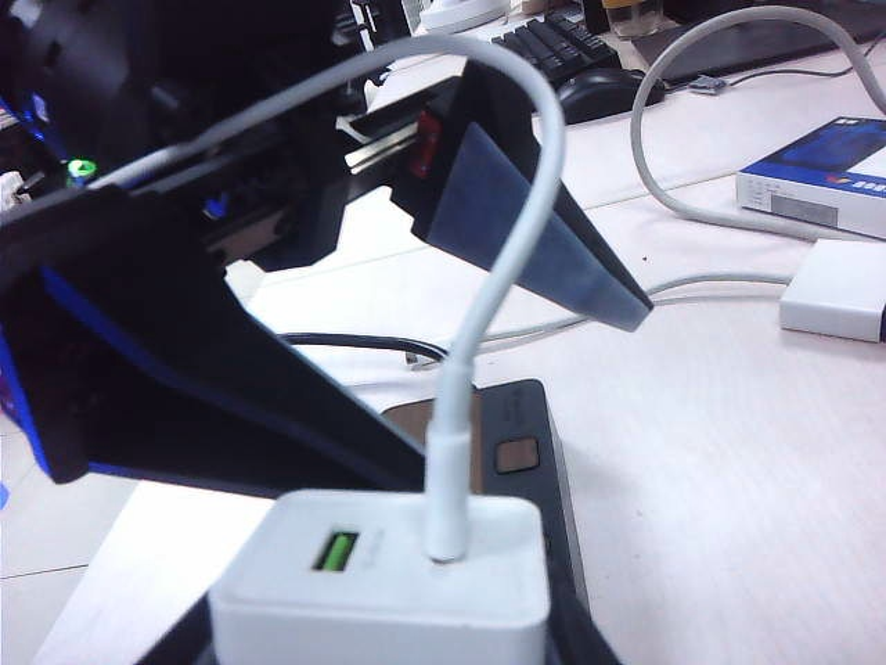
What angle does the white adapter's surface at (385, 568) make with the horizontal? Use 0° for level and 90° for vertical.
20°
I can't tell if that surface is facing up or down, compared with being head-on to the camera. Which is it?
up
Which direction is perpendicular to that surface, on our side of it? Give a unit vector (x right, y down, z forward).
[0.00, -0.94, -0.34]
